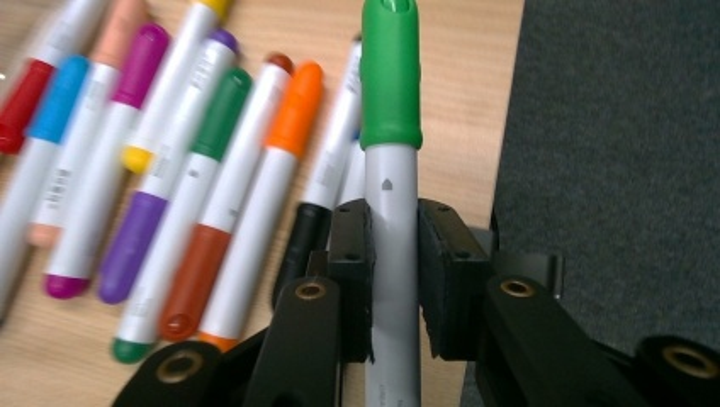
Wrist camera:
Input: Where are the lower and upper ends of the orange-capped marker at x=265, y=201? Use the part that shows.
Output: x=213, y=348 and x=314, y=63
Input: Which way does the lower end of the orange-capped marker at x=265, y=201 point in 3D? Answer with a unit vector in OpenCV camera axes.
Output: x=-0.27, y=0.93, z=-0.23
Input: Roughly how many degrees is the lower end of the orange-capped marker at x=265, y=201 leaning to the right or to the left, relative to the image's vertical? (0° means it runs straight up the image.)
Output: Left by 20 degrees
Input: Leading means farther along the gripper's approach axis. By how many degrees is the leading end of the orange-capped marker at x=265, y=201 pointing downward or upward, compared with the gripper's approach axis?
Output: Up by 58 degrees
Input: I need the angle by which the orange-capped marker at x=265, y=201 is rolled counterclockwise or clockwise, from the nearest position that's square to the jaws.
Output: CW by 18 degrees
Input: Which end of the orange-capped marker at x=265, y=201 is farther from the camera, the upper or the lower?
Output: Upper
